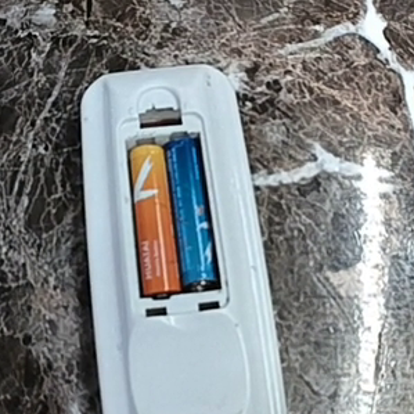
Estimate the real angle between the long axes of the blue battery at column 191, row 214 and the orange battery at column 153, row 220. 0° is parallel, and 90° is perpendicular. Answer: 1 degree
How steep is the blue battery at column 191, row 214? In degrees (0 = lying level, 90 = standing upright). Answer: 1 degree
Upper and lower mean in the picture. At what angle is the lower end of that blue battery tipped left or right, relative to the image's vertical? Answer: right by 7 degrees
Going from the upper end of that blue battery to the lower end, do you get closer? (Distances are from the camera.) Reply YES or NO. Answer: YES
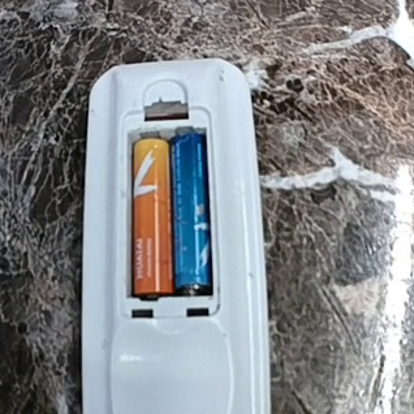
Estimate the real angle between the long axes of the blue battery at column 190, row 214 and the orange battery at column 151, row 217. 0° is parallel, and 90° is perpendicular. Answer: 1 degree
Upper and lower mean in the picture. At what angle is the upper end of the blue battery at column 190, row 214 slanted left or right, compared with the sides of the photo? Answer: left by 2 degrees
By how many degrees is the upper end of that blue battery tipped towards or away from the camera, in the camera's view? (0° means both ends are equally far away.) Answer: away by 17 degrees
